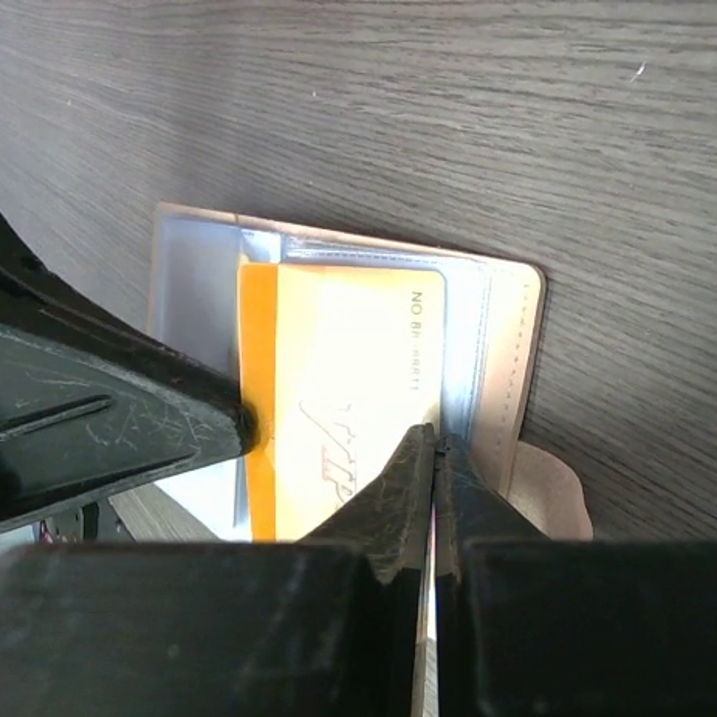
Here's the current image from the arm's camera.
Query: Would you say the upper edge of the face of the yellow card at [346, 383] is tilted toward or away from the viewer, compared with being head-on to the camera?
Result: Toward
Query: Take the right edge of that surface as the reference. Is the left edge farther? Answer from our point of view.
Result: Yes
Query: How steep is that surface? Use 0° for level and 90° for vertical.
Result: 20°
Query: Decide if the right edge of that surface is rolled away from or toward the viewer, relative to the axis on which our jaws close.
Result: Toward
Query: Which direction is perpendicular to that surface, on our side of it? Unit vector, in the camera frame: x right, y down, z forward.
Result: [-0.53, 0.13, -0.84]
